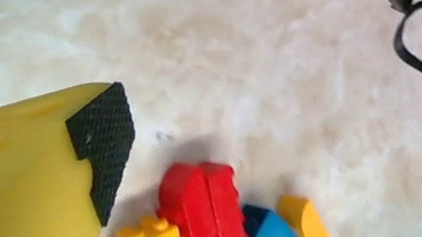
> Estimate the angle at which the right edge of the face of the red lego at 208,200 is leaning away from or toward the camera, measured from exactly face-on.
33 degrees away from the camera
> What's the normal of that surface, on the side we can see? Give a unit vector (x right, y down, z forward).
x=0.54, y=0.06, z=-0.84
